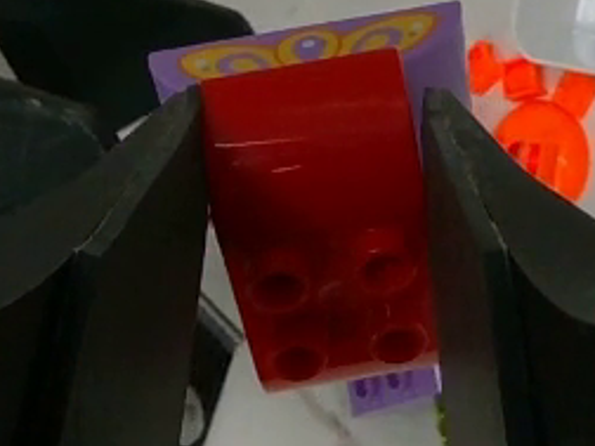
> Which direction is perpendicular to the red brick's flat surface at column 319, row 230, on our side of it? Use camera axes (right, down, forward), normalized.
x=-0.01, y=0.48, z=-0.88
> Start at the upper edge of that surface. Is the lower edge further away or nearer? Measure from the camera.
Further away.
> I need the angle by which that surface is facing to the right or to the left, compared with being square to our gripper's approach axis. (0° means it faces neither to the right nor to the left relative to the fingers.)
3 deg to the right.
